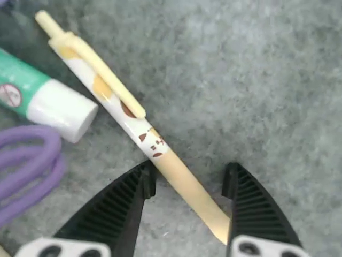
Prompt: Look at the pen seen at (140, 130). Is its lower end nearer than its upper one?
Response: Nope.

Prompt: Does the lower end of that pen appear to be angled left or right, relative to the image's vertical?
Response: Right.

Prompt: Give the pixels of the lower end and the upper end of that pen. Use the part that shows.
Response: (231, 239) and (40, 10)

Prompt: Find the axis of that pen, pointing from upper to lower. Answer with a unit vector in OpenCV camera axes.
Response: (0.62, 0.77, 0.18)

